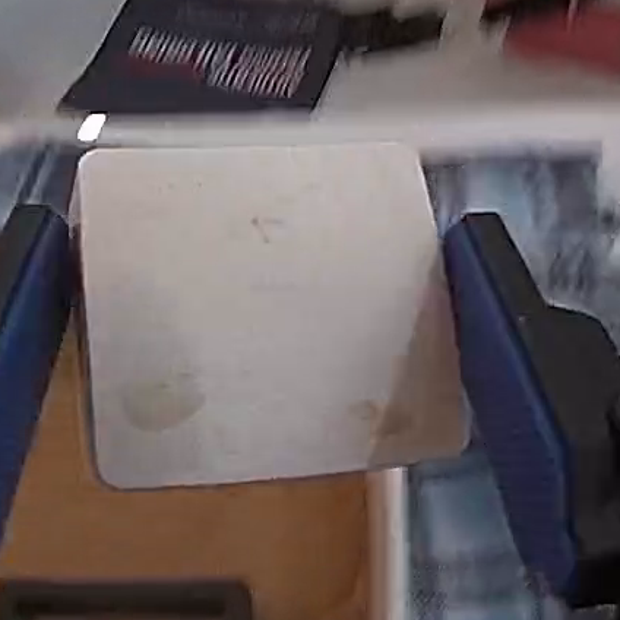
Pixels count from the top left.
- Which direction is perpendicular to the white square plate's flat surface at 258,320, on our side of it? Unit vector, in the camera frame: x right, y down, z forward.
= [0.18, -0.14, -0.97]
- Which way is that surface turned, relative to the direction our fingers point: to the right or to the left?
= to the right
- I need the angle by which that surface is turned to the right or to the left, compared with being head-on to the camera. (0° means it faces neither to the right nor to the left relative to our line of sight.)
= 7 degrees to the right
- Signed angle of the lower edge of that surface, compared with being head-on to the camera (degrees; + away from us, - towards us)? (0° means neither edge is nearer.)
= -8
